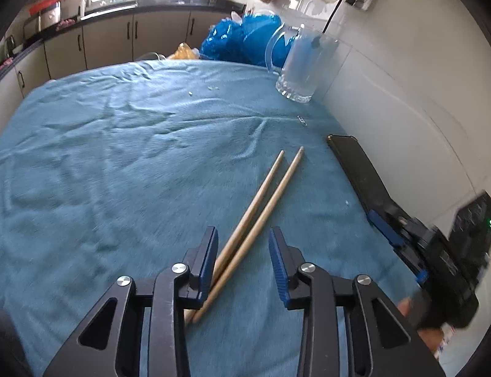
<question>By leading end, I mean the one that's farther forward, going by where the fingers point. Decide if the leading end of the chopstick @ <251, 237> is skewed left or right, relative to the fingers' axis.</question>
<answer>Right.</answer>
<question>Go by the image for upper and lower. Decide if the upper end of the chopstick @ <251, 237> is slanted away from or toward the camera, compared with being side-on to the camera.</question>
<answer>Away.</answer>
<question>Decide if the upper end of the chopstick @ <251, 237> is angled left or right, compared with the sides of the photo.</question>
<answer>Right.</answer>
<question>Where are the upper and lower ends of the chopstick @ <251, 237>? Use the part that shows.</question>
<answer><303, 147> and <193, 322></answer>
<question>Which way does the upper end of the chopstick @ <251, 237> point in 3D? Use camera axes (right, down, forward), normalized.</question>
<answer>x=0.50, y=-0.66, z=0.57</answer>
